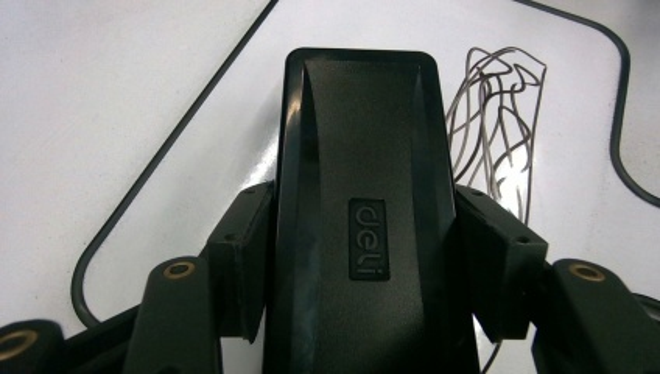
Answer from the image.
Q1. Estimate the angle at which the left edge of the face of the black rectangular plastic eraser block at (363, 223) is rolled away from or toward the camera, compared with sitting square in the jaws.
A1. 2 deg toward the camera

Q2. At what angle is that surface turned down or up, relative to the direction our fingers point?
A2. 39 deg up

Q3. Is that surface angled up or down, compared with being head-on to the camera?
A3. up

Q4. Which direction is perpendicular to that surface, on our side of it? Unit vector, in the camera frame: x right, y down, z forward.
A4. (0.03, -0.36, -0.93)

